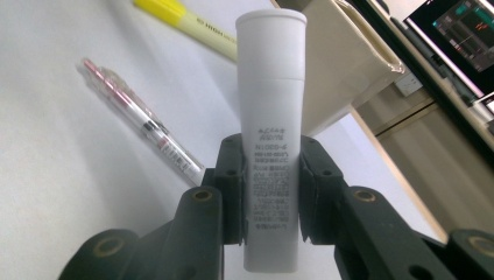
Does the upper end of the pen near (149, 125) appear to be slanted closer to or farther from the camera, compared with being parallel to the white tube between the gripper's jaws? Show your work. Ends: upper (84, 57); lower (204, 181)
Axis, lower to upper (right, down, forward): x=-0.69, y=-0.73, z=-0.05
Other ends: upper (274, 9); lower (269, 272)
Other axis, lower to upper: x=0.02, y=-1.00, z=-0.04
Result: Farther.
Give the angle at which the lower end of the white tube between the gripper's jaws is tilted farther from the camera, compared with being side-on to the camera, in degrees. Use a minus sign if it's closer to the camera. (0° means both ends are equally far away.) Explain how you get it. Ends: lower (269, 272); upper (274, 9)
Axis, upper to lower (right, down, forward): x=-0.02, y=1.00, z=0.04
Result: 3
